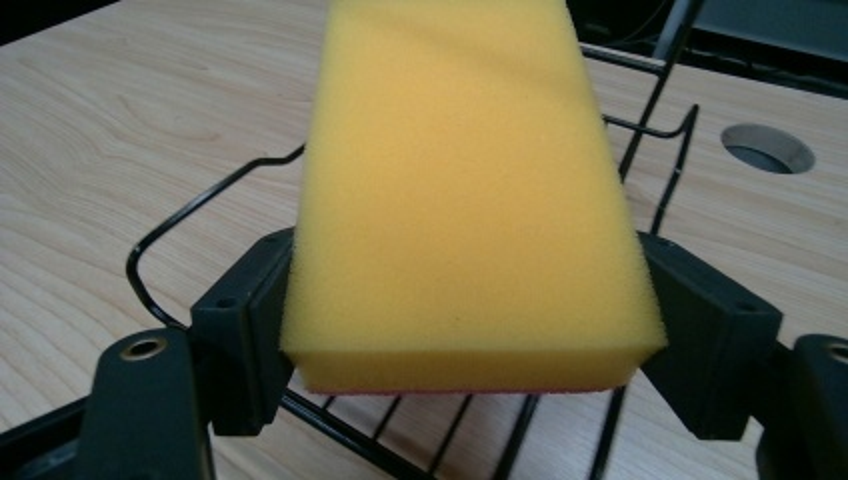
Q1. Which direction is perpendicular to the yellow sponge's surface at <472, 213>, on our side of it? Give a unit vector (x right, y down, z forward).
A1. (0.02, -0.46, -0.89)

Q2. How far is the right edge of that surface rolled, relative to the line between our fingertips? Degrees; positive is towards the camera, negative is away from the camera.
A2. -1

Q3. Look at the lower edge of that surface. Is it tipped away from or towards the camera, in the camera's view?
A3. Towards.

